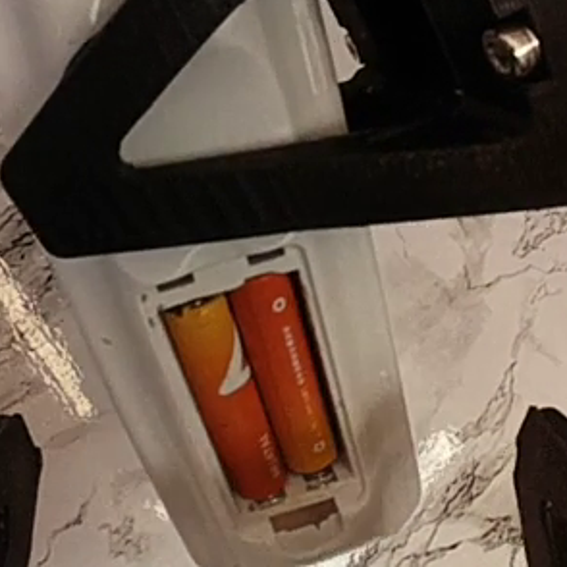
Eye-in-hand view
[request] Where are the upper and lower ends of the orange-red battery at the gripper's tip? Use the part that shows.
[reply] (258, 277) and (315, 472)
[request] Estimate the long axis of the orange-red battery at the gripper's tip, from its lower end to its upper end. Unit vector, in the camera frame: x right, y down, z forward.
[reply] [-0.22, -0.85, -0.48]
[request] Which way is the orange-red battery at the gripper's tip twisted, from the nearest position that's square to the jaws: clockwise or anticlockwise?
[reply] anticlockwise
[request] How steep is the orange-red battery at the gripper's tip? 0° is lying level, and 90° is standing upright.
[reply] 36 deg
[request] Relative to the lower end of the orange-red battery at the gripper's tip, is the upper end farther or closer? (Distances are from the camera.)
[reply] closer
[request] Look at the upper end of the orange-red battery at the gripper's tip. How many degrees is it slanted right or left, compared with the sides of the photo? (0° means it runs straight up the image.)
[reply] left by 16 deg
